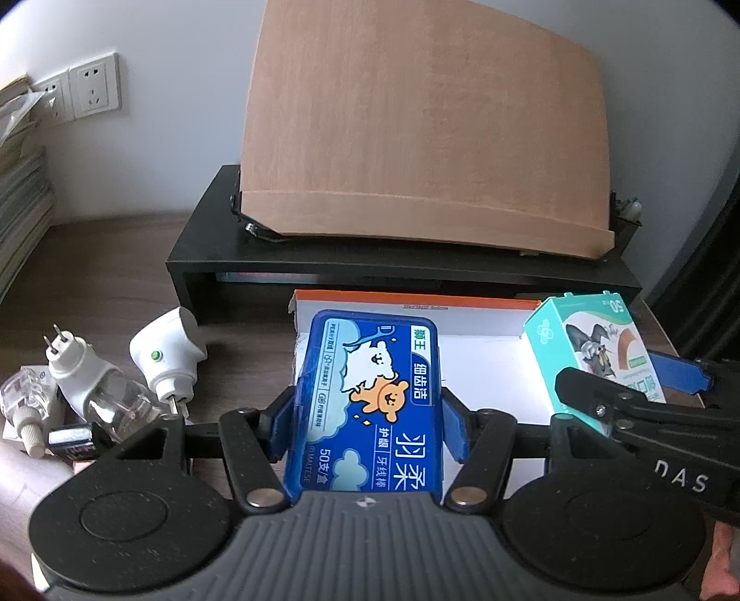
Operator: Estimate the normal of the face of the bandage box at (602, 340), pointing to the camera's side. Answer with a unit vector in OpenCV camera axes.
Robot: (0.15, -0.55, -0.82)
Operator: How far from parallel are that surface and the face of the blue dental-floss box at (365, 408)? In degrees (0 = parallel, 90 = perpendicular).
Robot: 8 degrees
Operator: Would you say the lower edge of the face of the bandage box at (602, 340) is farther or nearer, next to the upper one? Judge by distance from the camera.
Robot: Nearer
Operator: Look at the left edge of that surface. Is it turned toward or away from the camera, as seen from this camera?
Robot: Toward
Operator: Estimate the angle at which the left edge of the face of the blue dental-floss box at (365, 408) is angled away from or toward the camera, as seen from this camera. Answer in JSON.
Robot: {"direction": "toward", "degrees": 3}
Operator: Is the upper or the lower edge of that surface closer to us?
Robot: Lower
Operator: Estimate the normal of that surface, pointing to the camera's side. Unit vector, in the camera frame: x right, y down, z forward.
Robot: (0.06, -0.65, -0.76)
